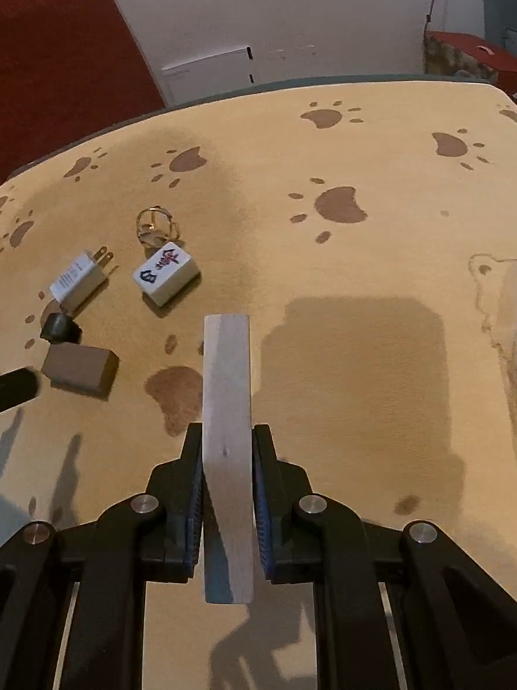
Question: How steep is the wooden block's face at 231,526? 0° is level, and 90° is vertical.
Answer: 19 degrees

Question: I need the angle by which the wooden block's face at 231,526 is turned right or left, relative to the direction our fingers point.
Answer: 0 degrees

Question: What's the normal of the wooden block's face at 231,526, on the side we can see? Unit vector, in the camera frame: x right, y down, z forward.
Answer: x=0.07, y=-0.26, z=-0.96

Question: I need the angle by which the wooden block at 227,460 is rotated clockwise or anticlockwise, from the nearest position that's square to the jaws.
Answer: Anticlockwise by 1 degree

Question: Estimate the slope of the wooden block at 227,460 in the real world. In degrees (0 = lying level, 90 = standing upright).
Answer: 9 degrees

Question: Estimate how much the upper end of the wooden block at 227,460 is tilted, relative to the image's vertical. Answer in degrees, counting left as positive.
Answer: 1

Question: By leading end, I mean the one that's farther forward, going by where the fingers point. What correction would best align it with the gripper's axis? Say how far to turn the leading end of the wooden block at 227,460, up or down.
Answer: Turn it down by 58 degrees

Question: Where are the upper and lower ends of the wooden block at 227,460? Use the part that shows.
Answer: 225,314 and 230,603

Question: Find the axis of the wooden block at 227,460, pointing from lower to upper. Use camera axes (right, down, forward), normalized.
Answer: x=-0.04, y=-0.96, z=0.29

